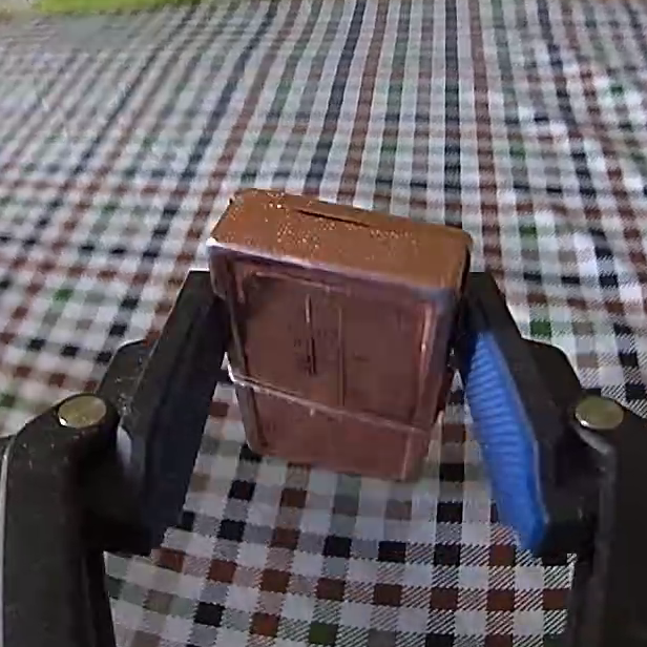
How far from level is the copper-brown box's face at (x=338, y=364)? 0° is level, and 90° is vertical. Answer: 82°.
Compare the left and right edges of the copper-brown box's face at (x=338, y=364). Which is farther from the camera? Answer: The left edge.
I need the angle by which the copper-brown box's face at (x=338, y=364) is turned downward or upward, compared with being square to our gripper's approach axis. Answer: 12° downward.
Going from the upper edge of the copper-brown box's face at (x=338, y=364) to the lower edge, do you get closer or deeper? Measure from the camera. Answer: Deeper.
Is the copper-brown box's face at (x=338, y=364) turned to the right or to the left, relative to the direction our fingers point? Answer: To the left.
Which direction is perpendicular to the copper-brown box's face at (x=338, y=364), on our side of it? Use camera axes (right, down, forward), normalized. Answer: x=-0.23, y=0.68, z=-0.69
